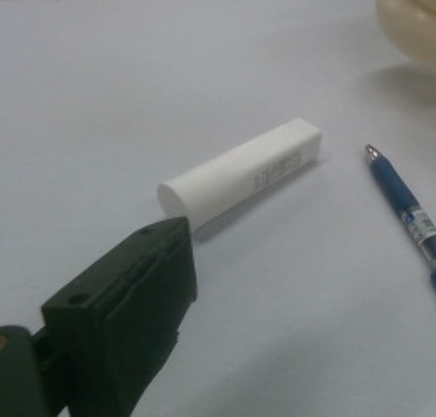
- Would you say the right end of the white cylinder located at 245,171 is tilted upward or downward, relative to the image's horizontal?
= Up.
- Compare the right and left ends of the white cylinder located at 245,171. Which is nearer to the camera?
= Left.
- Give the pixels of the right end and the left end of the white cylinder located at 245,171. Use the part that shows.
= 320,131 and 165,215
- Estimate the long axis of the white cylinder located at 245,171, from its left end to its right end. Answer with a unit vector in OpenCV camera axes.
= [0.76, -0.47, 0.45]
